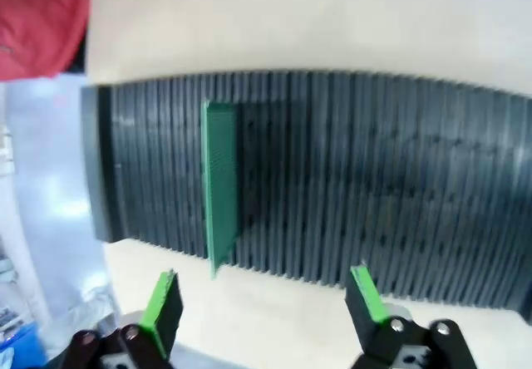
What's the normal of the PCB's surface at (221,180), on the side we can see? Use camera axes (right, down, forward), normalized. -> (0.98, 0.06, -0.18)
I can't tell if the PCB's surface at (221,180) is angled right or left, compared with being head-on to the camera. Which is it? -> Right
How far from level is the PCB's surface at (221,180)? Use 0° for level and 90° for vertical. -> 80°
